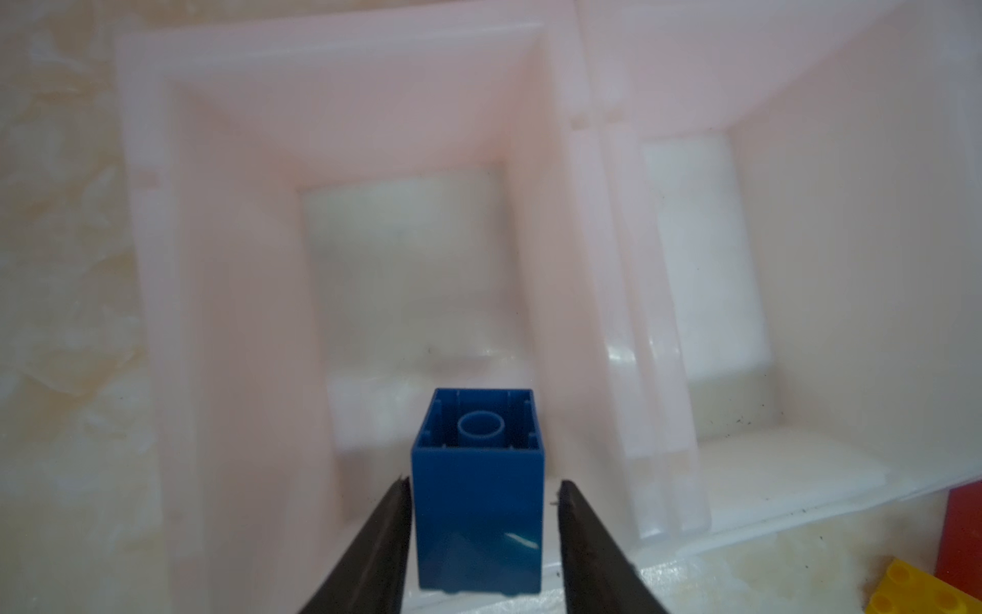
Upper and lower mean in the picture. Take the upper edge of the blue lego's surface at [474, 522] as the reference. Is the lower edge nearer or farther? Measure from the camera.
farther
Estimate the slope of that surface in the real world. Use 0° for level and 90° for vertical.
13°
